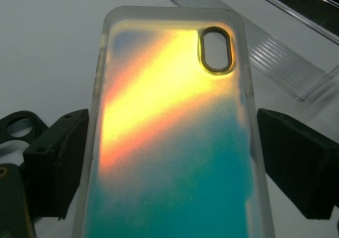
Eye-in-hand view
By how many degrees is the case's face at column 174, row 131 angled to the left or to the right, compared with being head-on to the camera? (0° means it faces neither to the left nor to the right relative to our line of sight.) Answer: 3° to the right
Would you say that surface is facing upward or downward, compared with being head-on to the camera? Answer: Upward
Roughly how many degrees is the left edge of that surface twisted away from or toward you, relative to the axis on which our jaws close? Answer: 3° away from me
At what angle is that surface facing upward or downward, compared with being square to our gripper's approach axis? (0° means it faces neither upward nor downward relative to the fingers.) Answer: 36° upward
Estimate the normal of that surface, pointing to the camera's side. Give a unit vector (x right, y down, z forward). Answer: [0.03, -0.32, -0.95]
